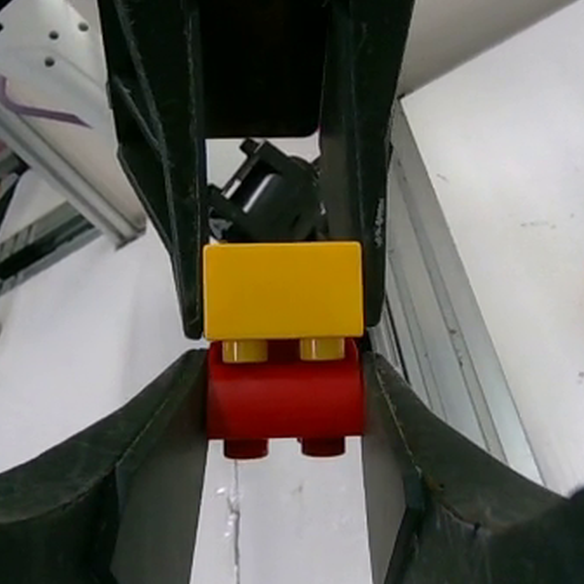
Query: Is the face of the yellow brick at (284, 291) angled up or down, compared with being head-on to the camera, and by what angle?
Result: up by 4°
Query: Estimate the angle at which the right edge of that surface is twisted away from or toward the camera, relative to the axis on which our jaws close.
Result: away by 5°
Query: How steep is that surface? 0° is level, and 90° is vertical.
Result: 51°
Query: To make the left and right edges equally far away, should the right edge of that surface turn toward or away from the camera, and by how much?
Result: turn it toward the camera by 2°
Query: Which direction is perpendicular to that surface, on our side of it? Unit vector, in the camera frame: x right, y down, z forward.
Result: [0.05, -0.07, -1.00]
